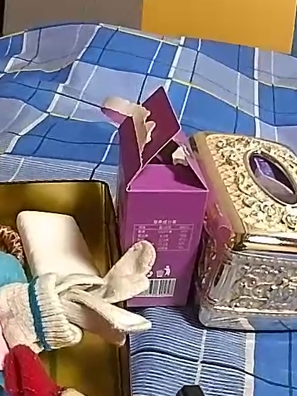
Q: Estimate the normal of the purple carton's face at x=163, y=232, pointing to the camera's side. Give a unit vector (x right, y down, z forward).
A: [0.14, 0.52, -0.84]
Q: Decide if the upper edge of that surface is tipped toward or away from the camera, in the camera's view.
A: Toward.
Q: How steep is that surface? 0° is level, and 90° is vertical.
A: 86°.
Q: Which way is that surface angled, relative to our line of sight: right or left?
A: Right.
